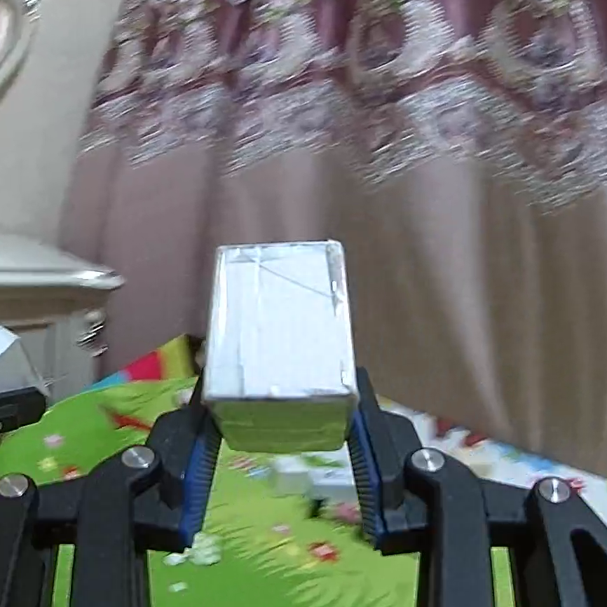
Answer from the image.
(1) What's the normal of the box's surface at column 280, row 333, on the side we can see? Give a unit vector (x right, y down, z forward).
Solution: (-0.07, -0.53, -0.85)
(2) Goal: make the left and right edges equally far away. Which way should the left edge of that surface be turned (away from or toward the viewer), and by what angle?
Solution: turn it toward the viewer by 8 deg
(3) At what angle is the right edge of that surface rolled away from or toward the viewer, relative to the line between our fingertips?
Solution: toward the viewer by 6 deg
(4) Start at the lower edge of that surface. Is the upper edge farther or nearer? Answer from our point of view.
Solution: farther
